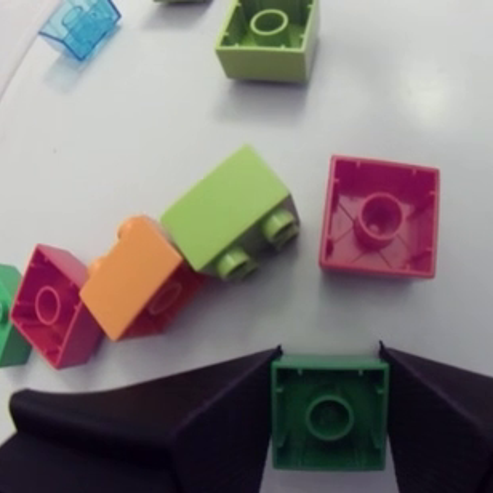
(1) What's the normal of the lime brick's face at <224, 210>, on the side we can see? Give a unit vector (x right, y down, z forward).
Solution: [-0.22, -0.15, -0.96]
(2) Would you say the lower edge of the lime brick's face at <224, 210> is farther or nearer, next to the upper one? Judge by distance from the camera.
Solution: Nearer.
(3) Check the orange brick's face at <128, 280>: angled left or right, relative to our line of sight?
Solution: Left.
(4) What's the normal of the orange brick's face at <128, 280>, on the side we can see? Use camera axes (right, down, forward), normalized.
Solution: [-0.21, -0.15, -0.97]
